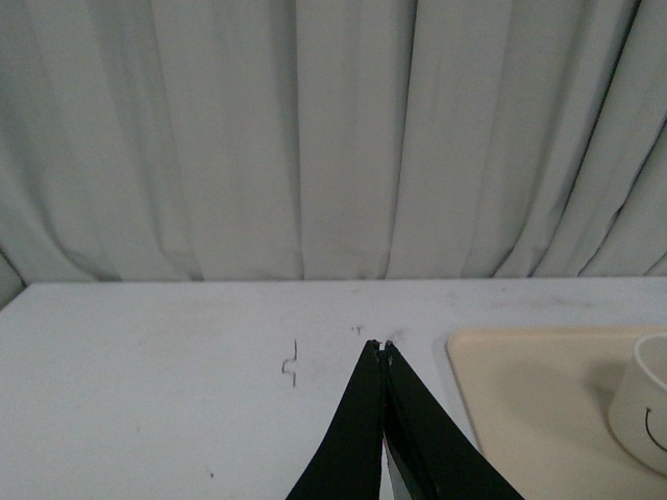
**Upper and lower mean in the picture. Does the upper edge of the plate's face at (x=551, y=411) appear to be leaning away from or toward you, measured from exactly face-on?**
Away.

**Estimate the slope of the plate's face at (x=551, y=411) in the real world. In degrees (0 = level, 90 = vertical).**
1°.

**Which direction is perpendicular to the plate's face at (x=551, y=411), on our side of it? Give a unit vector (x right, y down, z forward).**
(0.00, -0.88, -0.47)

